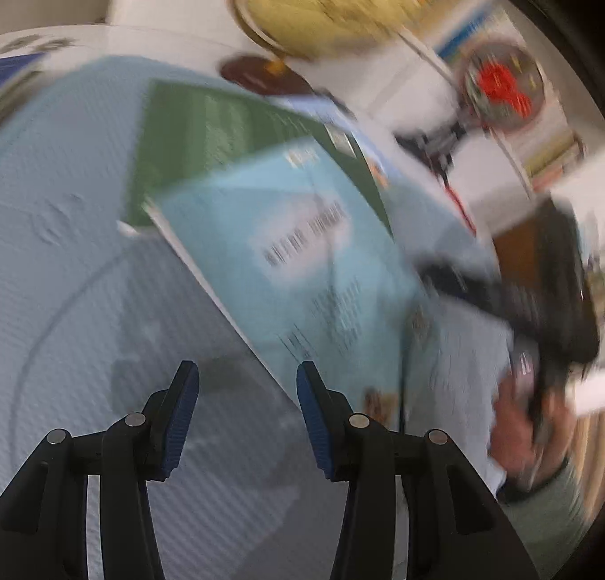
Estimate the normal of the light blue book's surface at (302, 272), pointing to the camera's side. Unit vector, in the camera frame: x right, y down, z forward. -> (0.53, -0.27, -0.80)
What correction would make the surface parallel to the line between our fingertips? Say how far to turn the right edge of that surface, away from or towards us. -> Turn it 20 deg towards us
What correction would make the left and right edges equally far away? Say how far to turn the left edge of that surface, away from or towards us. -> Turn it 34 deg away from us
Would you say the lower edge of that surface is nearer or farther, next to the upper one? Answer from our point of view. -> Nearer
